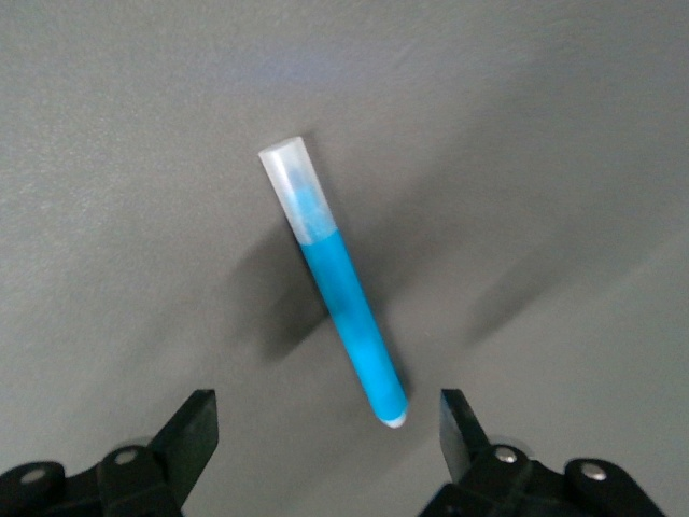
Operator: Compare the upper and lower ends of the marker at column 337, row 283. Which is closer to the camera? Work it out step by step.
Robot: Ends: lower column 398, row 427; upper column 279, row 143
Axis, upper to lower (right, down, forward): (0.34, 0.86, 0.38)
Result: upper
